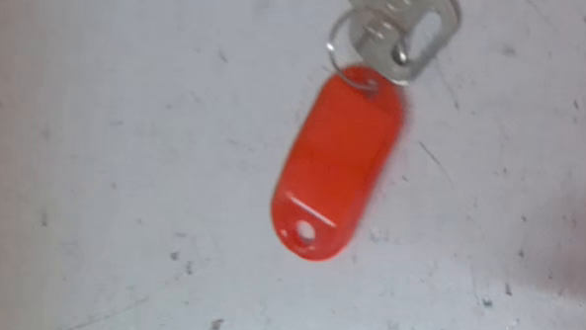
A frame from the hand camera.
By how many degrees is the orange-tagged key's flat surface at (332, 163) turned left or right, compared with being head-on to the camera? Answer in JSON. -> {"direction": "left", "degrees": 28}
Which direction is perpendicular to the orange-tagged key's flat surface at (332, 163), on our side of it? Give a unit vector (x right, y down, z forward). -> (-0.51, 0.00, -0.86)
